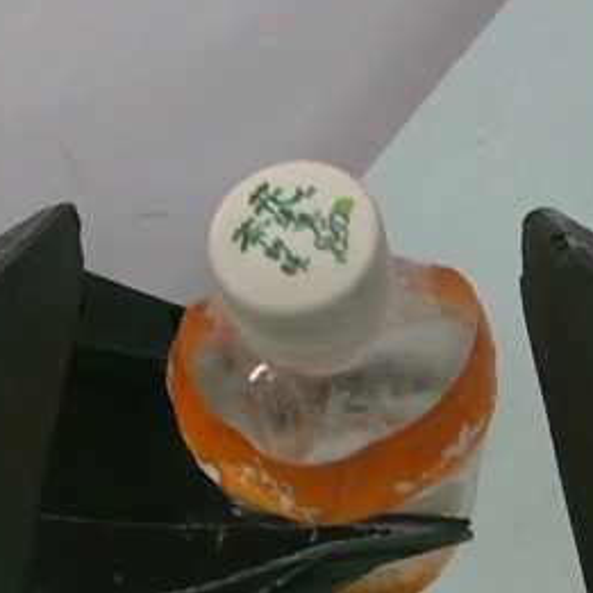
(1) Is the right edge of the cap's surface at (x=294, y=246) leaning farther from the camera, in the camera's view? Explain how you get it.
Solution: Normal (right, down, forward): [-0.14, -0.30, -0.94]
Result: No.
